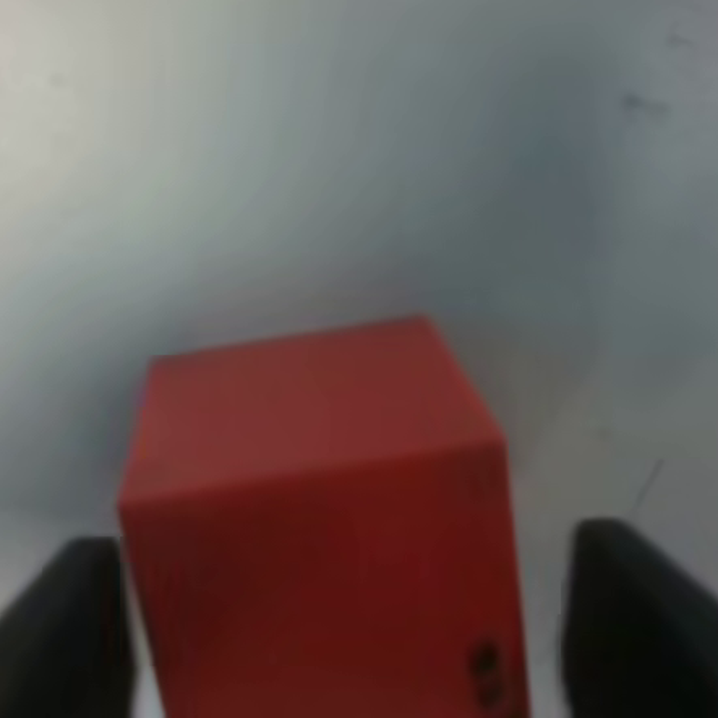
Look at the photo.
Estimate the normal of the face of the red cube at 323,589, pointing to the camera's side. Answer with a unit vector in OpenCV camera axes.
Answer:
(0.15, 0.30, -0.94)
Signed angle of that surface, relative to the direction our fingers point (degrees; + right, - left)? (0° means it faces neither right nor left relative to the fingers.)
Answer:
4
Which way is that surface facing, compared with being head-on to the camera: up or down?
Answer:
down
